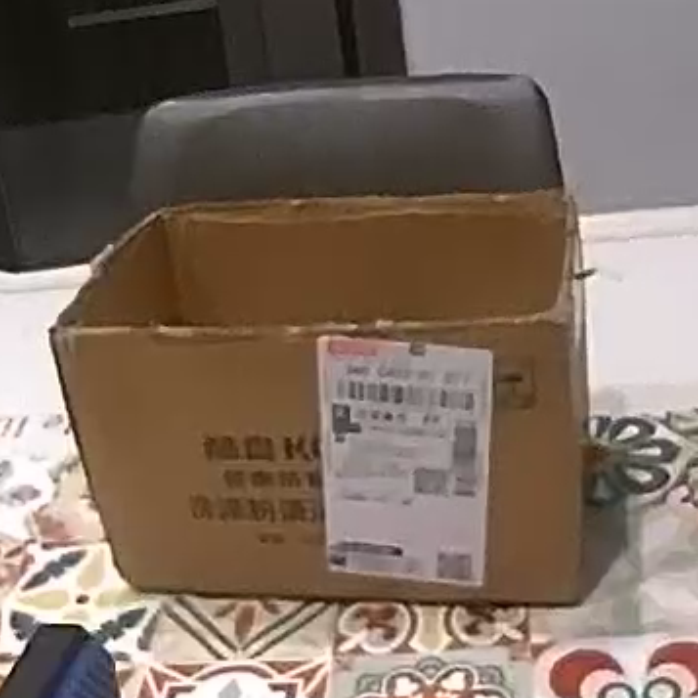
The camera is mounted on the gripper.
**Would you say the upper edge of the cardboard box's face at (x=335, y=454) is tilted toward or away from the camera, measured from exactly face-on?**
Toward

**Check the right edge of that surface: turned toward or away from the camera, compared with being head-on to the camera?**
Toward

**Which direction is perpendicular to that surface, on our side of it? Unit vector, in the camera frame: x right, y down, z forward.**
[-0.21, 0.49, -0.85]

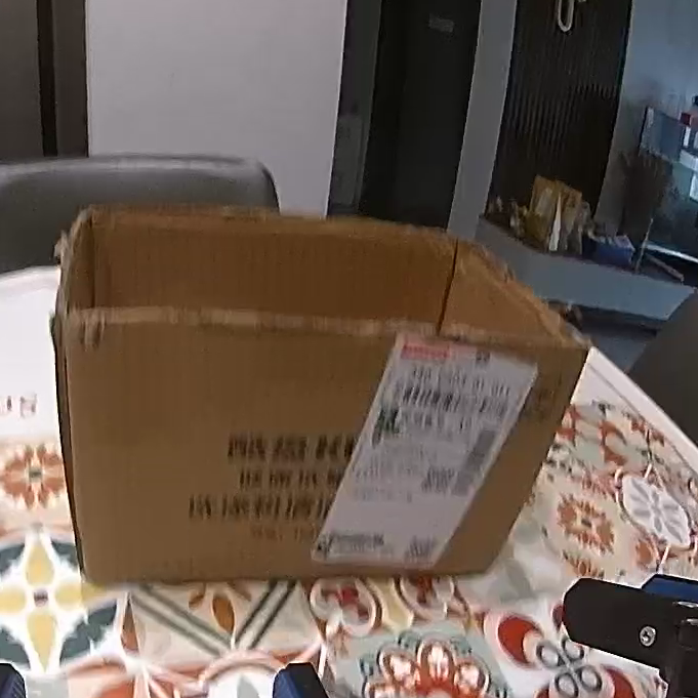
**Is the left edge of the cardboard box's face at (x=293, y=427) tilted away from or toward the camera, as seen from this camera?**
Toward

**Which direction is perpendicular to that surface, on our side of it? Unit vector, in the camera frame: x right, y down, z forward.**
[0.26, 0.49, -0.83]

